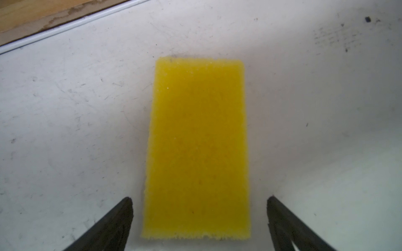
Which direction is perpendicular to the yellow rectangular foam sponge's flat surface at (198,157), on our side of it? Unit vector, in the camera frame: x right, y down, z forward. (0.03, -0.16, -0.99)
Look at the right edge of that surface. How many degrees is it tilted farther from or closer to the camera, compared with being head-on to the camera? 1° farther from the camera
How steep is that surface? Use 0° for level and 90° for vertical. 0°
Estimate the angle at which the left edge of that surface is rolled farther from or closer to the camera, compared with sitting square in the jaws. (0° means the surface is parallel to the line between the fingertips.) 1° closer to the camera
